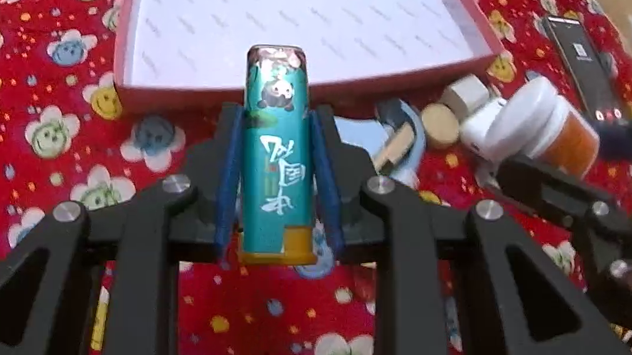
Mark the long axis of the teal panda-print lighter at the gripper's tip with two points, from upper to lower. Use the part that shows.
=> (x=274, y=44) and (x=278, y=266)
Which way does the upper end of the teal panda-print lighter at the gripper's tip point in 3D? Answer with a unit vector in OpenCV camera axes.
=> (-0.06, -0.98, 0.19)
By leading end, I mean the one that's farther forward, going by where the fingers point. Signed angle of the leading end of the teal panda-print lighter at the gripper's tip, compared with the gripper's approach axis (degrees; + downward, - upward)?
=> -39
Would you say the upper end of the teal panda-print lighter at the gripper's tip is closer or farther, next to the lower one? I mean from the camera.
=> farther
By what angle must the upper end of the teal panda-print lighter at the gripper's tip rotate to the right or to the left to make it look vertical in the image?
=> turn it 1° to the right
